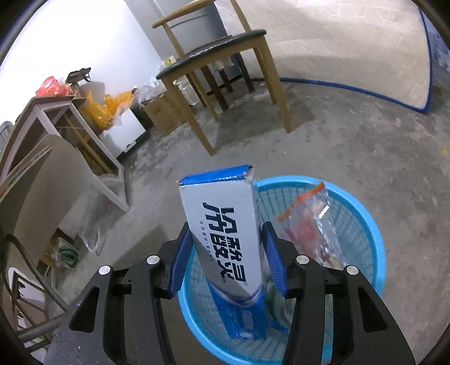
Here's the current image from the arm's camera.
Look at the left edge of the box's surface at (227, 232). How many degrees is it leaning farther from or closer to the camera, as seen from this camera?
farther by 19°

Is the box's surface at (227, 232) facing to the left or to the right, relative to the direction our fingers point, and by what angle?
left by 16°

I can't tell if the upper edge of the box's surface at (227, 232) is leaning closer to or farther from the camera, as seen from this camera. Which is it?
closer

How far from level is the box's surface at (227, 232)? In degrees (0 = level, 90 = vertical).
53°

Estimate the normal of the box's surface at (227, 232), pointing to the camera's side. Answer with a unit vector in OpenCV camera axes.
[-0.30, 0.22, -0.93]

